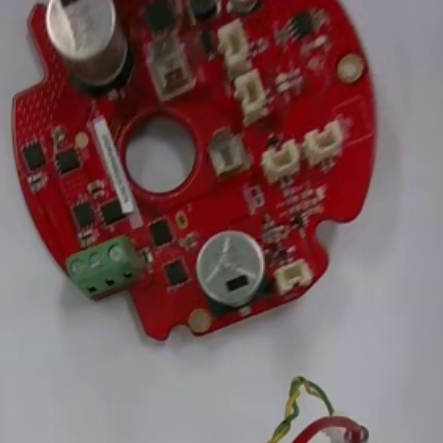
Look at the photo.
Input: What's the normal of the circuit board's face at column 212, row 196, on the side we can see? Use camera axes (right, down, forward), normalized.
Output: (-0.08, -0.19, -0.98)
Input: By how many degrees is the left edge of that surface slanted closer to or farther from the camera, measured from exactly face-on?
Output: 6 degrees farther from the camera
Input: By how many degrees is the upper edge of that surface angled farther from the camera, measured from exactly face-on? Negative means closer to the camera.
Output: 13
